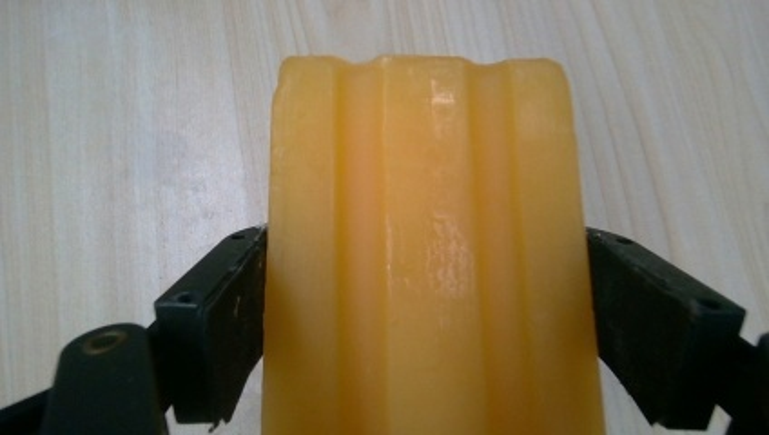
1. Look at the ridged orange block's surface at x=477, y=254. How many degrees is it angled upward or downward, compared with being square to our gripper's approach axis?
28° upward
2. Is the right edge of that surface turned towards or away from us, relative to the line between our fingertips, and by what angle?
3° away from us
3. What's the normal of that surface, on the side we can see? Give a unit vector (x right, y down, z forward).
(0.07, -0.17, -0.98)
